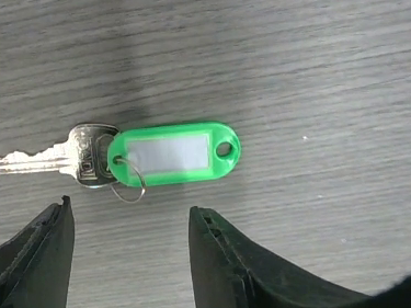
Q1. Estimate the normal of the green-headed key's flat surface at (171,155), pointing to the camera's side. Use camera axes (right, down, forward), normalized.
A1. [0.08, 0.33, -0.94]

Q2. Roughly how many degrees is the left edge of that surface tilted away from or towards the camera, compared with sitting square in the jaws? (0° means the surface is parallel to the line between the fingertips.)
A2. Away from the camera by 4°

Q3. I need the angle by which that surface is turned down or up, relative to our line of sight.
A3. Down by 20°

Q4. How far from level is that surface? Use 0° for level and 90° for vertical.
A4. 2°

